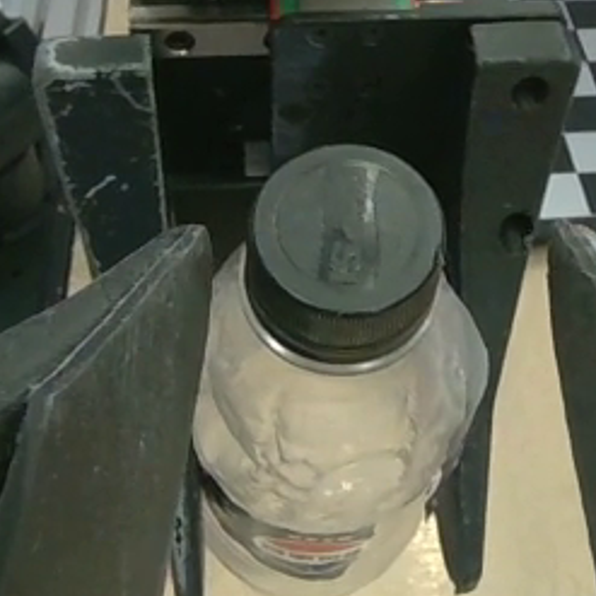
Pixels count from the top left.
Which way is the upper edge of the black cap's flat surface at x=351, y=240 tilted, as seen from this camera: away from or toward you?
Away.
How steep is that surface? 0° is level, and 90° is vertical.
6°.
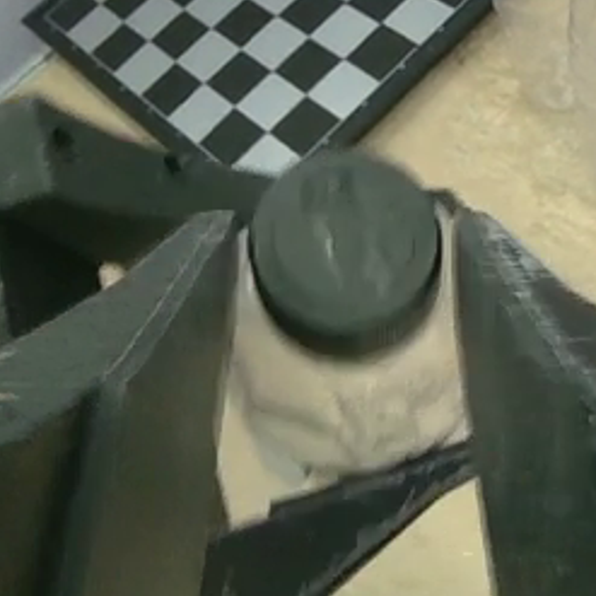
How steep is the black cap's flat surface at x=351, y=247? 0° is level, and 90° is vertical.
14°.
